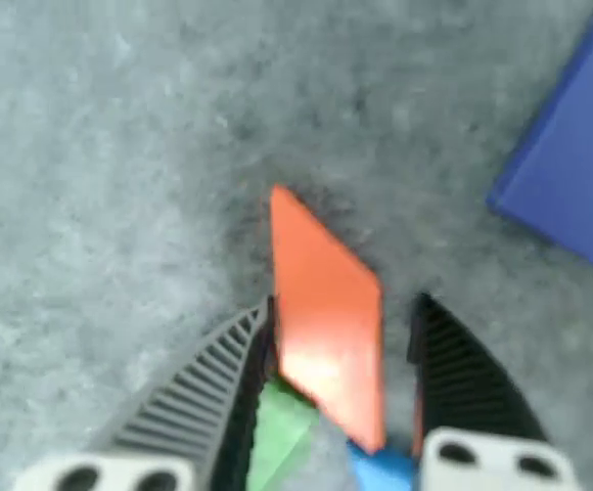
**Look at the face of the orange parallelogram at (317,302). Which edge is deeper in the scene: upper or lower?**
The lower edge

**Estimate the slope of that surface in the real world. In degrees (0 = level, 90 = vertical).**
12°

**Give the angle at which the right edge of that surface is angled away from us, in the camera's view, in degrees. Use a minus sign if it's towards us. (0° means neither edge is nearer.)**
-4

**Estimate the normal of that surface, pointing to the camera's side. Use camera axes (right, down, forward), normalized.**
(-0.12, 0.19, -0.97)

